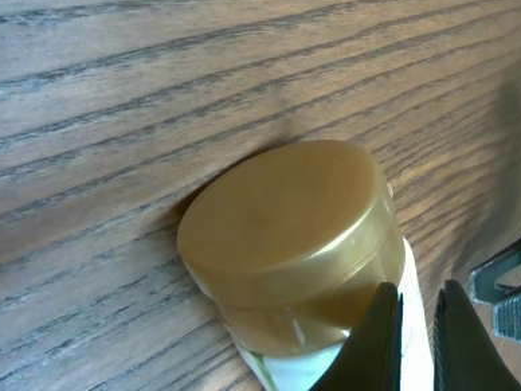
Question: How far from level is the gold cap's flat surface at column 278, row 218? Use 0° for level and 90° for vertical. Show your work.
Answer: Normal (right, down, forward): [-0.34, -0.72, -0.61]
Up: [0.57, 0.22, -0.79]
Result: 83°.

